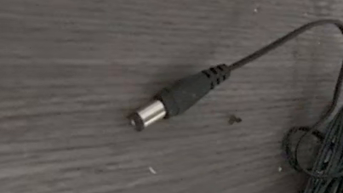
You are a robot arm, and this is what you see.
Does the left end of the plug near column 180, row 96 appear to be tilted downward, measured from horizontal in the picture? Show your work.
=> Ends: left column 131, row 125; right column 229, row 67
Result: yes
